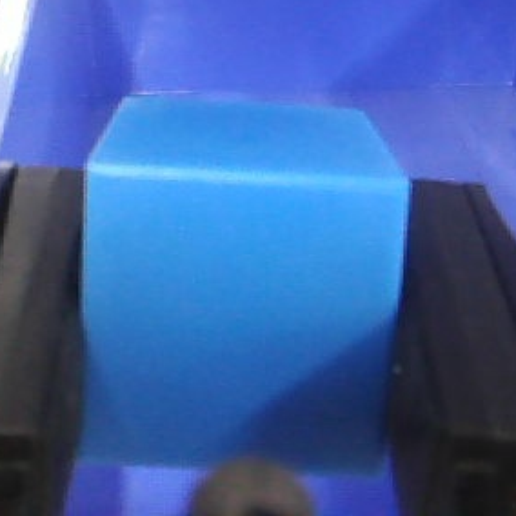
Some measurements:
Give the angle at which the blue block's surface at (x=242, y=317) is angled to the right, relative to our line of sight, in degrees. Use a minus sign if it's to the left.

-3

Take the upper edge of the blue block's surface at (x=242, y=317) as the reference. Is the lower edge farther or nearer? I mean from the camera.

Farther.

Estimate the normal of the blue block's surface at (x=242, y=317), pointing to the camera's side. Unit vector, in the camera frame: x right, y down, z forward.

[-0.02, 0.49, -0.87]

